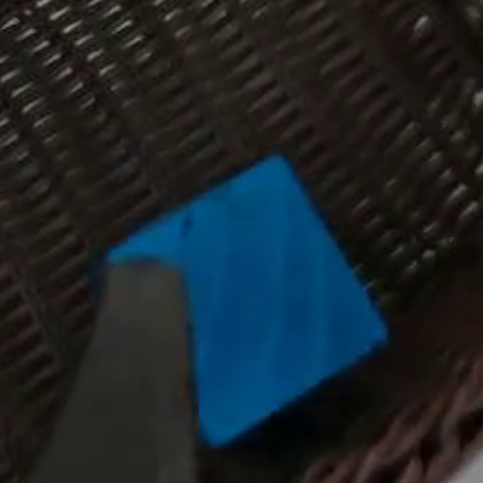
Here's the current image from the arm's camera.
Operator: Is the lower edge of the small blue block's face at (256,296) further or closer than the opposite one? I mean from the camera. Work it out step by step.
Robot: Normal (right, down, forward): (0.09, -0.38, -0.92)
Result: Closer.
